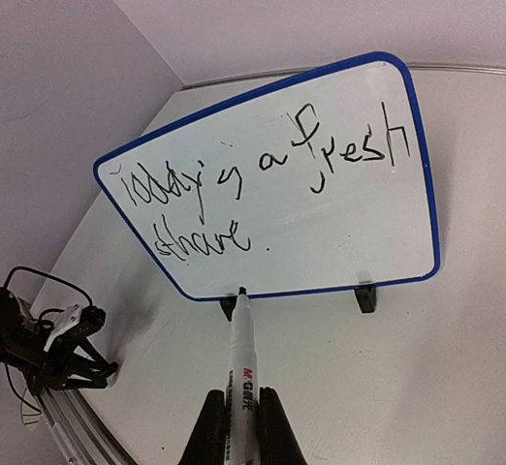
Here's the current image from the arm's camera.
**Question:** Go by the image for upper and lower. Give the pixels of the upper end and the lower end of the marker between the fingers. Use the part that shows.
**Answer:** <242, 288> and <242, 464>

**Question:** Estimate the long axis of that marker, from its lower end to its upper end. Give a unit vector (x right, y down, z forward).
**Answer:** (-0.03, -0.43, 0.90)

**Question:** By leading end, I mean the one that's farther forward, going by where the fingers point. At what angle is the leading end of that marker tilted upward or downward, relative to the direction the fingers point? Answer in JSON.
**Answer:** {"direction": "none", "degrees": 0}

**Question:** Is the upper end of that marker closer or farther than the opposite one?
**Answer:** farther

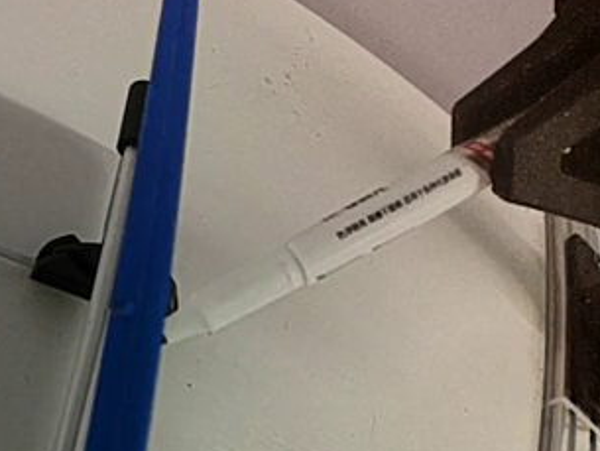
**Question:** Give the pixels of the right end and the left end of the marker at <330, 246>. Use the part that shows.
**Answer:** <496, 153> and <165, 339>

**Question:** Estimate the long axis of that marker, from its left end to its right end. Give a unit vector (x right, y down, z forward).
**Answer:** (0.85, -0.48, 0.22)

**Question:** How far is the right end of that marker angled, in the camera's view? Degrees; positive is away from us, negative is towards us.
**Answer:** 15

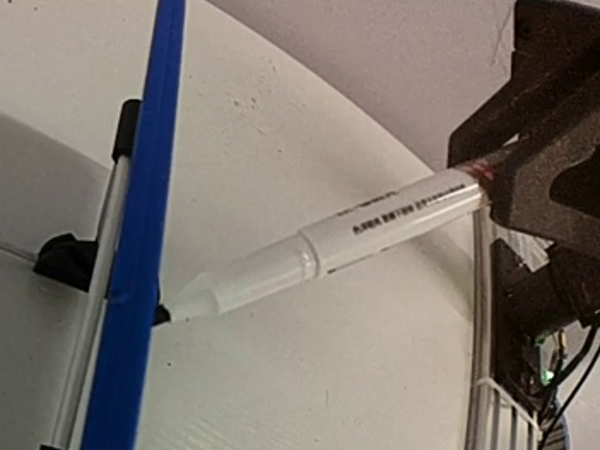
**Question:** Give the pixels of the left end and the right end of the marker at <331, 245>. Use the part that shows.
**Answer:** <168, 314> and <494, 176>

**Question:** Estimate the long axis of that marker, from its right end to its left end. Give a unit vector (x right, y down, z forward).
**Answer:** (-0.84, 0.35, -0.42)

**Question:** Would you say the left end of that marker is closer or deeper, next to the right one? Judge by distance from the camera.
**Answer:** closer

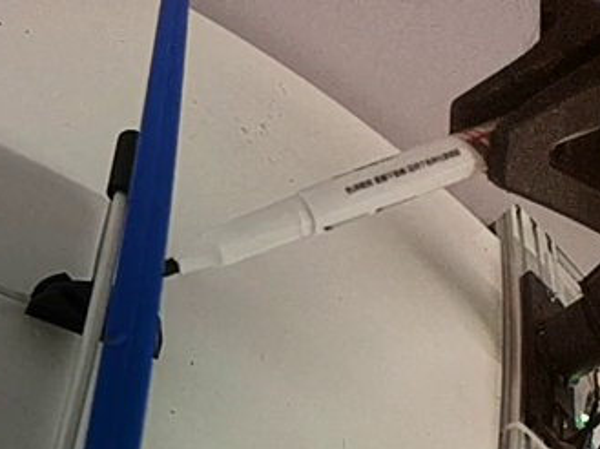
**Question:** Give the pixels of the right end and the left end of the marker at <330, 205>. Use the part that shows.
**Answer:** <499, 146> and <165, 270>

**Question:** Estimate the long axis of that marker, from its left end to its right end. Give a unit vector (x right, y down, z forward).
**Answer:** (0.89, -0.36, 0.27)

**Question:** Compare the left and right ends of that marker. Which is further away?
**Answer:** right

